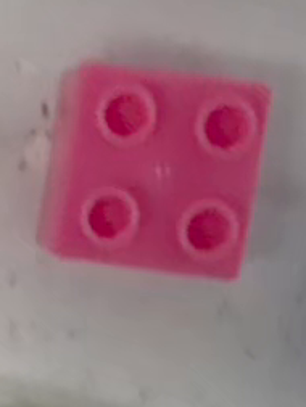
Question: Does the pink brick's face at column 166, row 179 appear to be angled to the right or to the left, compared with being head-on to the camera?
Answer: To the right

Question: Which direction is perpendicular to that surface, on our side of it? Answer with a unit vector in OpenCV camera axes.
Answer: [0.24, 0.04, -0.97]

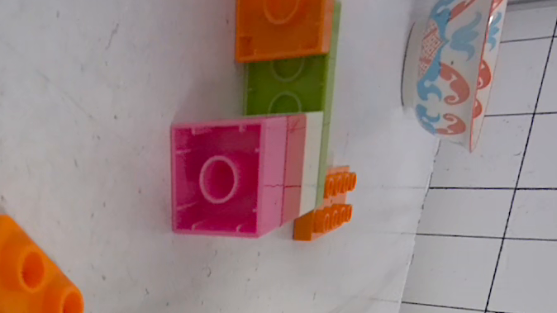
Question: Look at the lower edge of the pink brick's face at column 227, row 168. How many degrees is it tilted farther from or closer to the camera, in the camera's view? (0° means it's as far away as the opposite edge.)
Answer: 5° farther from the camera

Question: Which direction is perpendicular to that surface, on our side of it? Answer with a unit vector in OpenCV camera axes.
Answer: [-0.36, 0.05, -0.93]

